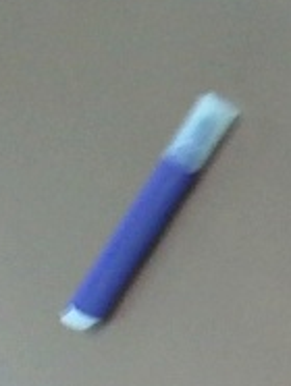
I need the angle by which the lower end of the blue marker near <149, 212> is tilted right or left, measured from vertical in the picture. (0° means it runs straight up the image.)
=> left by 33 degrees
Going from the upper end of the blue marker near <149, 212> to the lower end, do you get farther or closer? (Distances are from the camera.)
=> farther
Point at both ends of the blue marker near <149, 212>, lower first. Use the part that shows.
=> <74, 330> and <223, 98>
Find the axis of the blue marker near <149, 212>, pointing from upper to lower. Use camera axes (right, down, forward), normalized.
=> x=-0.51, y=0.84, z=0.21
